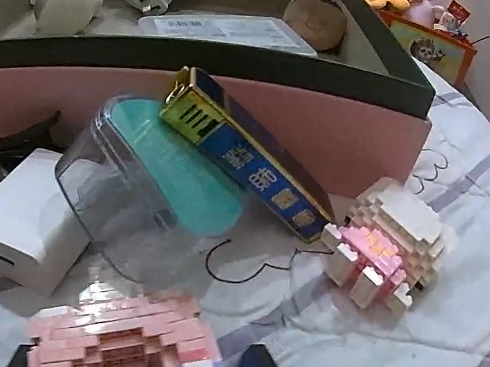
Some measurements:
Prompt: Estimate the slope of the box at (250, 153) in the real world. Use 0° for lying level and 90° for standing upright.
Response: 41°

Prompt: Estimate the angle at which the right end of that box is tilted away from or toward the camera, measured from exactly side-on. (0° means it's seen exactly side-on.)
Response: away from the camera by 33°

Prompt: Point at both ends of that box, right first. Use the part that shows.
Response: (327, 228) and (168, 85)

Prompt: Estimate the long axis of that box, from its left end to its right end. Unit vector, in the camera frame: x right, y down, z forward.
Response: x=0.65, y=0.55, z=0.53

